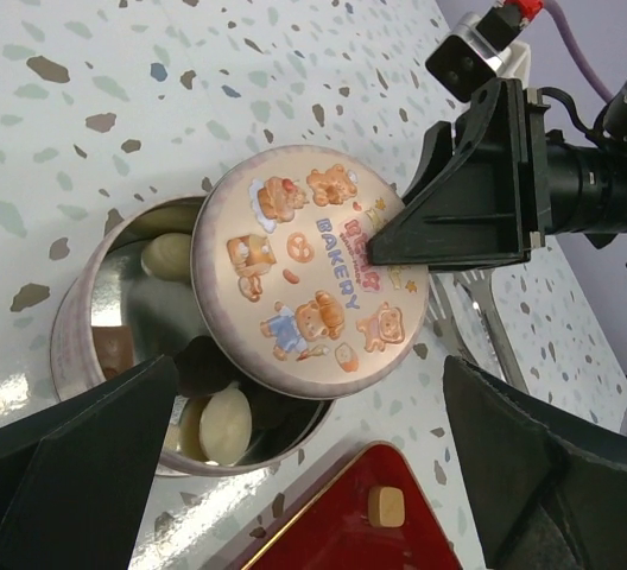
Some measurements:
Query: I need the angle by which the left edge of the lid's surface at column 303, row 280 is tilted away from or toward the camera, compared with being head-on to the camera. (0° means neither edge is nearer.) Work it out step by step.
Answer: Normal (right, down, forward): (0.42, -0.25, -0.87)
Result: 25 degrees toward
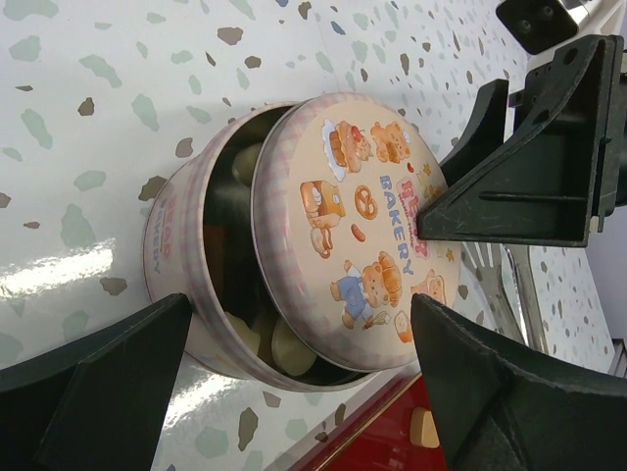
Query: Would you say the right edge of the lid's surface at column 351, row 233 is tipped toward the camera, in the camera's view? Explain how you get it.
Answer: Normal (right, down, forward): (0.63, -0.19, -0.75)
Result: no
